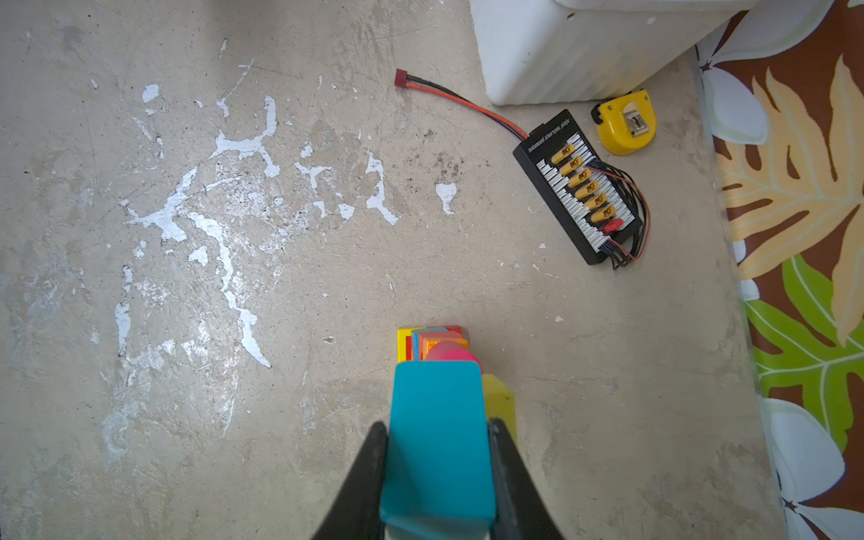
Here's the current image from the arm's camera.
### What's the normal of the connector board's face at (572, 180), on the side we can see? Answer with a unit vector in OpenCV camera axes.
x=0.15, y=-0.04, z=-0.99

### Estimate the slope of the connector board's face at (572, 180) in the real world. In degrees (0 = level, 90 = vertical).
2°

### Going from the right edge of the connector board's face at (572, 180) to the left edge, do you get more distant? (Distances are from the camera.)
No

